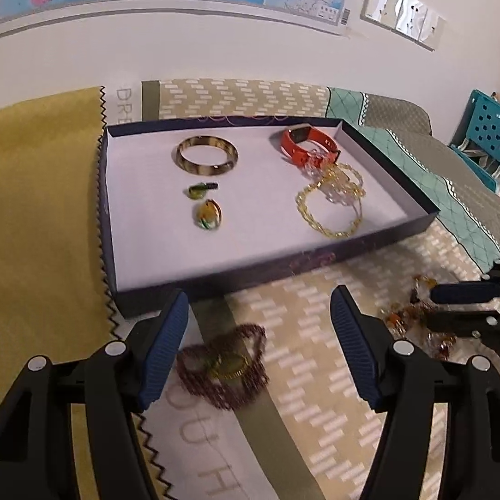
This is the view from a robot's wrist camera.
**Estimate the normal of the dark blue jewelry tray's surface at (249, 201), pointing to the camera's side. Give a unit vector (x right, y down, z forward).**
x=0.18, y=-0.61, z=-0.77

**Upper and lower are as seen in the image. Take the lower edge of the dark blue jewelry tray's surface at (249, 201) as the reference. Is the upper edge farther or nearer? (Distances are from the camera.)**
farther

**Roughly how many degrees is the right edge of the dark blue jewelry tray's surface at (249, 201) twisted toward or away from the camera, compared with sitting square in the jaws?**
away by 11 deg

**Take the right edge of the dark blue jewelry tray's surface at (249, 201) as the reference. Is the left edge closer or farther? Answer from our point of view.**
closer

